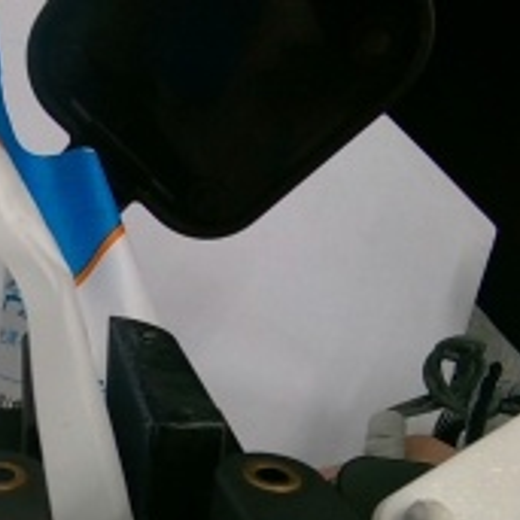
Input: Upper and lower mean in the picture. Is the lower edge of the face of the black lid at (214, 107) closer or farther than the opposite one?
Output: Farther
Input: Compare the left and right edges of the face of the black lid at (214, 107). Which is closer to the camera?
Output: The right edge
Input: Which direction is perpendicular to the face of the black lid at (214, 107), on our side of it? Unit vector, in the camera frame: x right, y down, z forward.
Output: [-0.18, 0.41, -0.89]
